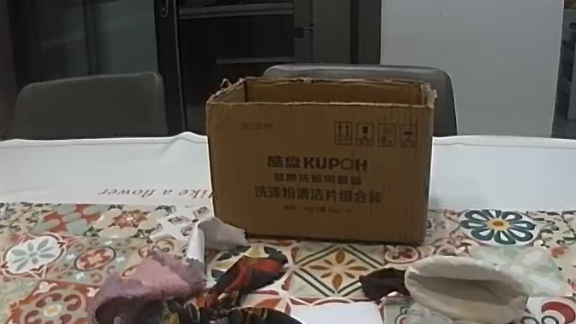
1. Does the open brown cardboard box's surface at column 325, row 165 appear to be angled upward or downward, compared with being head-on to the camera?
down
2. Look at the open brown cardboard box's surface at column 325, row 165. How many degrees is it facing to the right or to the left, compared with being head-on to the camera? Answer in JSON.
{"direction": "left", "degrees": 10}
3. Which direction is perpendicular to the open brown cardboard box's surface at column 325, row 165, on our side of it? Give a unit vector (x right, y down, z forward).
[-0.22, 0.34, -0.92]
